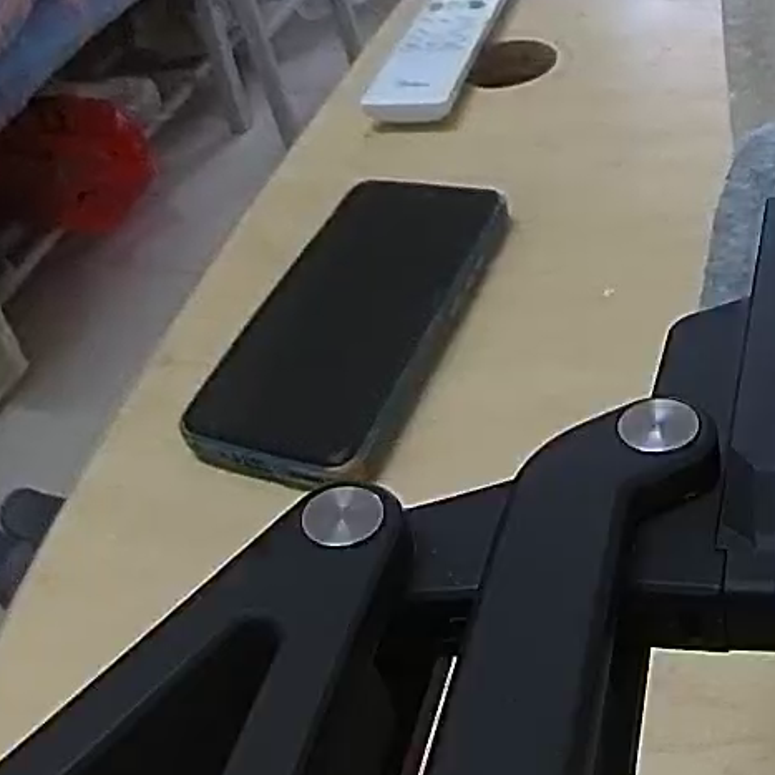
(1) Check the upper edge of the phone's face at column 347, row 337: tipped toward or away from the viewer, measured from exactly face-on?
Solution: away
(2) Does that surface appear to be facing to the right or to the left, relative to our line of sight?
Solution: left
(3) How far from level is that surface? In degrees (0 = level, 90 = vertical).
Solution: 0°
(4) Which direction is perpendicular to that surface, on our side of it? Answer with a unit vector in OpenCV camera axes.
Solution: x=-0.26, y=-0.70, z=-0.66
